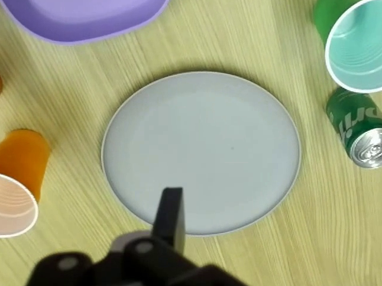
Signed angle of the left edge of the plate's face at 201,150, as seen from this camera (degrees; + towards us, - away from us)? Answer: 2
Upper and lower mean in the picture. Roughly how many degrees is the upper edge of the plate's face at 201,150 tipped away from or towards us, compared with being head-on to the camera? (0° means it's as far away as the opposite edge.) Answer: Towards by 32°
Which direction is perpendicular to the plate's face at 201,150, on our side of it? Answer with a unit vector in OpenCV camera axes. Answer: (0.01, 0.52, -0.86)
